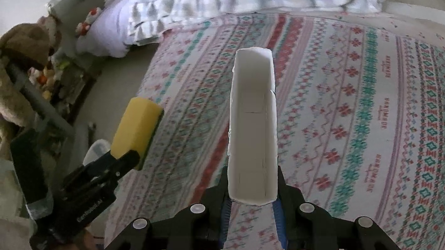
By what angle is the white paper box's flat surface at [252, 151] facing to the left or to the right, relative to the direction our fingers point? 11° left
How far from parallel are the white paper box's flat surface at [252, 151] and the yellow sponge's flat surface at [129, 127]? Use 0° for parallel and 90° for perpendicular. 10°
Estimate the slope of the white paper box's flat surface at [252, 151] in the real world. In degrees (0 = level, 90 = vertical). 11°
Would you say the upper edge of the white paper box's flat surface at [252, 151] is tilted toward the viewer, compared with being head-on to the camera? no
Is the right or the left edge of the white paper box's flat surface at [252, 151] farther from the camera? left
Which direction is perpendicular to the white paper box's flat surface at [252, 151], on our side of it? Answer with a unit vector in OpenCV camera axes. (-0.29, -0.31, -0.90)
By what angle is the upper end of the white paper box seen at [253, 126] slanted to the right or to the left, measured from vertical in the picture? 1° left
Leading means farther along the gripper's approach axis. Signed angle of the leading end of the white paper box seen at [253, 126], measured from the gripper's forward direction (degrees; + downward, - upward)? -55
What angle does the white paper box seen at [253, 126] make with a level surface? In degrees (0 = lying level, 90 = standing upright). 5°
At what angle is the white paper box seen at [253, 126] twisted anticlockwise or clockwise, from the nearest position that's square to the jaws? 1° anticlockwise
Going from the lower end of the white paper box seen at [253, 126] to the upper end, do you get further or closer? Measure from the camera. further
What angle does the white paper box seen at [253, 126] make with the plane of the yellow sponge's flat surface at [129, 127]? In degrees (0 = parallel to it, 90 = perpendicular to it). 3°
